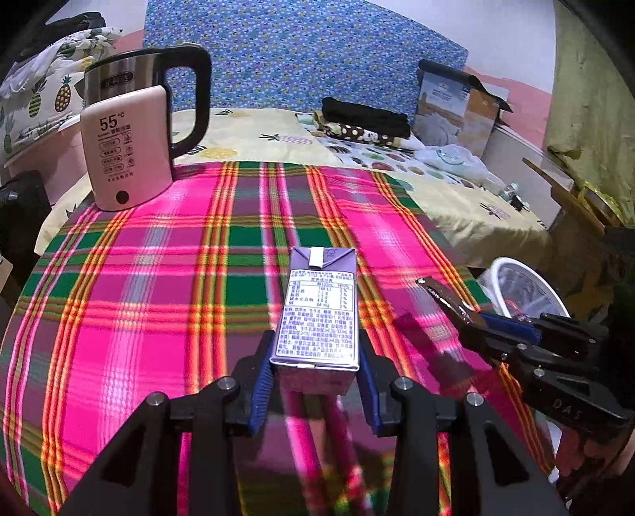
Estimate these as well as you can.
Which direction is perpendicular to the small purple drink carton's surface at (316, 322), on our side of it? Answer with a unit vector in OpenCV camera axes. [0.02, -0.66, -0.75]
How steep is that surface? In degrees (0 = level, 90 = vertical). 11°
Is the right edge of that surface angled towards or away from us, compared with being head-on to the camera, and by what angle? 1° away
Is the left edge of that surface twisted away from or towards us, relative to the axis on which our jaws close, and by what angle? 0°
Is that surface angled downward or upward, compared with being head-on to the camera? up
